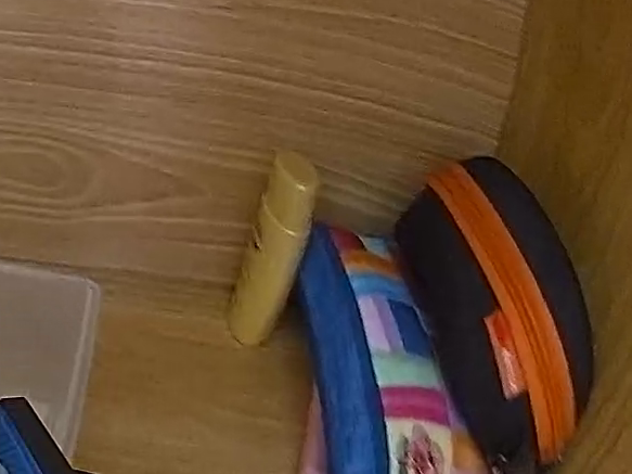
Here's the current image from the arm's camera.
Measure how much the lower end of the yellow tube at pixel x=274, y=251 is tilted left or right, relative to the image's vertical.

Left by 17°.

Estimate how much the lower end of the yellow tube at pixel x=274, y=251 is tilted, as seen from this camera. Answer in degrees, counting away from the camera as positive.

31

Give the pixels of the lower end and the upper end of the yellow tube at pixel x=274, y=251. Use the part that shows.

x=242, y=346 and x=299, y=153

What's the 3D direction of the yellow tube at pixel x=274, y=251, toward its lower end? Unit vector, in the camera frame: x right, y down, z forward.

x=-0.30, y=0.83, z=0.47

